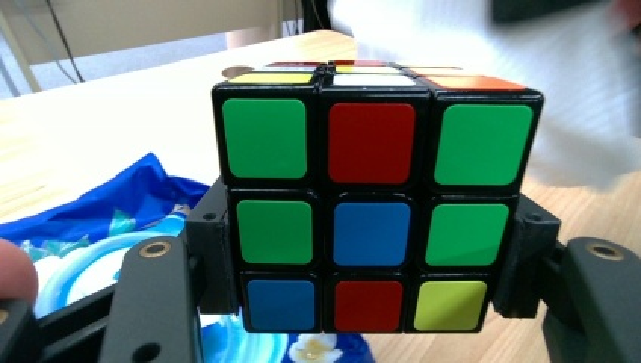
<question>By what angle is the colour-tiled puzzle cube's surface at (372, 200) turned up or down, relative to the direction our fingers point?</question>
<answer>4° down</answer>
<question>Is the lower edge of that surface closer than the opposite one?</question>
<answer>no</answer>
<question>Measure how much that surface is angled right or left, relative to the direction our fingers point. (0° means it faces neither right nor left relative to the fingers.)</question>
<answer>4° left</answer>
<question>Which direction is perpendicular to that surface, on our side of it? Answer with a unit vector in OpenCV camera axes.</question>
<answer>[-0.06, 0.36, -0.93]</answer>
